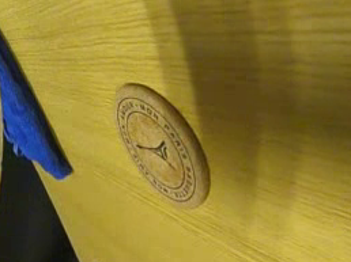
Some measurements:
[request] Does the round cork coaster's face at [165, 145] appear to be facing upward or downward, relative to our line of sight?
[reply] down
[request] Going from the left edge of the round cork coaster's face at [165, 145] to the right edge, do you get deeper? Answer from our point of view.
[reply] no
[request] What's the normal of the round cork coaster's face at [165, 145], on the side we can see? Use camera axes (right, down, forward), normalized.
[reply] (-0.71, 0.51, -0.49)
